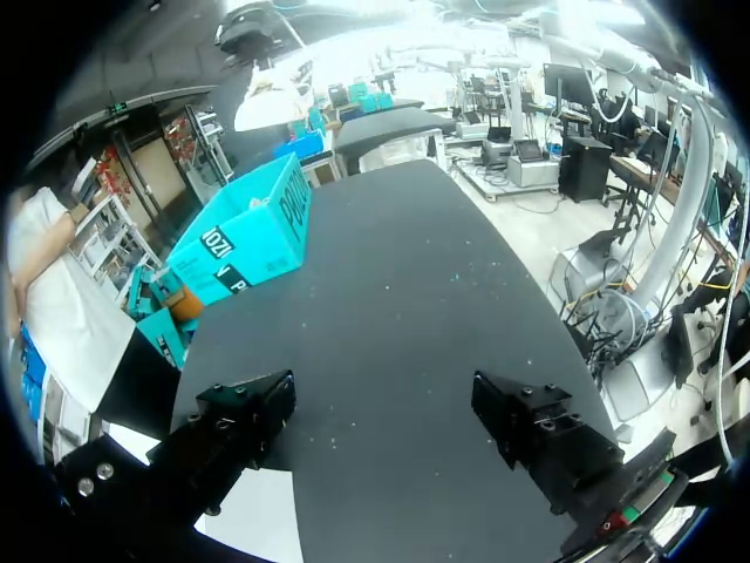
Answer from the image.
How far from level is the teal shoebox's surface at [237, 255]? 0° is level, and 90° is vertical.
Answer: 90°.
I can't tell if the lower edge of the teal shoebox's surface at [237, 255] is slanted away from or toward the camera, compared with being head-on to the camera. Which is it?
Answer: Away.
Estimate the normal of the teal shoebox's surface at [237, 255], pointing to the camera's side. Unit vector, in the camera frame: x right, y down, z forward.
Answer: x=0.19, y=0.67, z=-0.72
